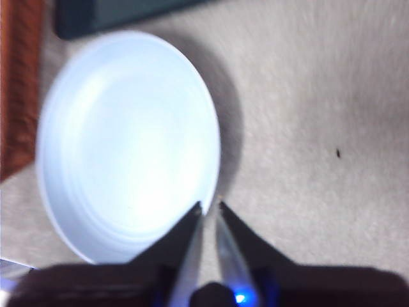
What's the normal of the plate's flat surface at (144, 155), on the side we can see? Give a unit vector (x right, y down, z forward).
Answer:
x=-0.46, y=-0.02, z=-0.89
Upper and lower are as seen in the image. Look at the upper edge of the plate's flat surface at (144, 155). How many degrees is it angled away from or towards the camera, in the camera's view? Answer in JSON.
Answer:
{"direction": "away", "degrees": 1}
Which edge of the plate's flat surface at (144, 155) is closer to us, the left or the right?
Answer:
the right edge
